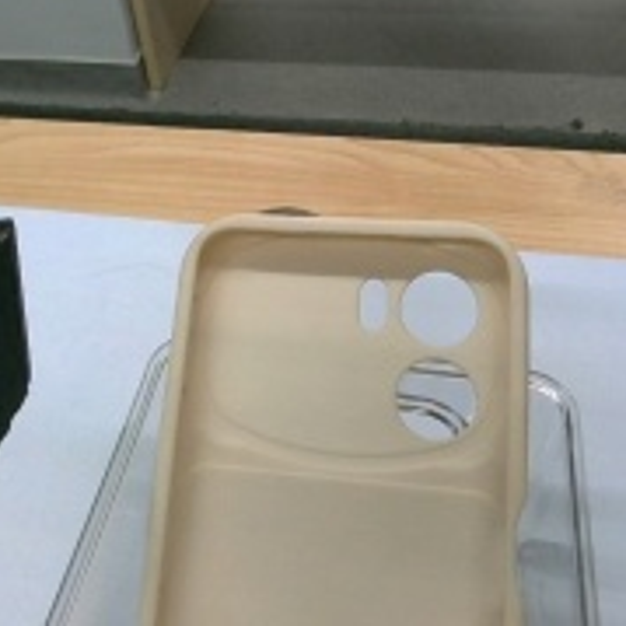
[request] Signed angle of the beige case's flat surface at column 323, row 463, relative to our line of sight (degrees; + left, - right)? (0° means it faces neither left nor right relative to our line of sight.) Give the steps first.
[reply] Normal (right, down, forward): [-0.05, -0.22, -0.97]
Result: 2
